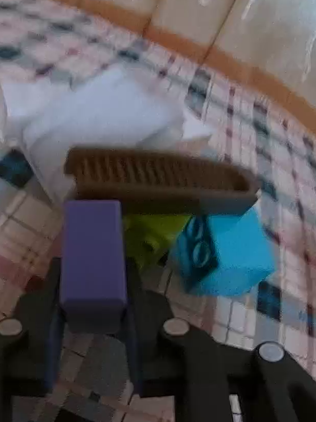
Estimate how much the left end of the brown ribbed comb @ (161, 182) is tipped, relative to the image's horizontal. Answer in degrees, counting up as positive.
7

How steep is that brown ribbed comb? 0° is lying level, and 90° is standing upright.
0 degrees.

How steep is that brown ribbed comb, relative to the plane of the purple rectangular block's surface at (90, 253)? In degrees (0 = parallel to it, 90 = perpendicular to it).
16 degrees.

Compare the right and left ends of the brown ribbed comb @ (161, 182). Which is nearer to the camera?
Left.

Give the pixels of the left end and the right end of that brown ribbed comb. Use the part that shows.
(63, 171) and (258, 195)

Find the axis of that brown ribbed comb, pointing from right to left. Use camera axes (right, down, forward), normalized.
[-0.87, -0.07, -0.49]

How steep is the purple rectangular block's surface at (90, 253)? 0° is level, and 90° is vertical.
16 degrees.

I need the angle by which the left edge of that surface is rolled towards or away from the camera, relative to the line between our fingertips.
0 degrees.

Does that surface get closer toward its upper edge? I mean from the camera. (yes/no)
No.

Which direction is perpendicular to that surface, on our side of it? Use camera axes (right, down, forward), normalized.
[0.18, -0.56, -0.80]

